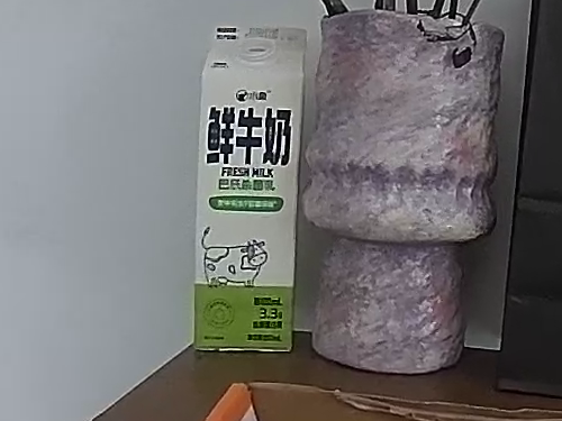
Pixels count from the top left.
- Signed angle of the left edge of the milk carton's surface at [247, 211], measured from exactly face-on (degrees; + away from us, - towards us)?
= 4
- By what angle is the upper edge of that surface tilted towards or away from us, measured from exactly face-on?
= 6° towards
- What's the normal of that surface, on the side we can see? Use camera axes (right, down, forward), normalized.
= [-0.04, 0.10, -0.99]
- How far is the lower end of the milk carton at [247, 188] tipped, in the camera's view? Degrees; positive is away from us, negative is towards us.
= 5
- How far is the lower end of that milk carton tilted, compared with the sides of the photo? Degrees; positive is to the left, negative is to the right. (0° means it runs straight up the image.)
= 4
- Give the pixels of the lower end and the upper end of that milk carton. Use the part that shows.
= [240, 350] and [260, 27]
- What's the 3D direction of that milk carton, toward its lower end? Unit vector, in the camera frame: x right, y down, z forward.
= [-0.06, 0.99, 0.10]
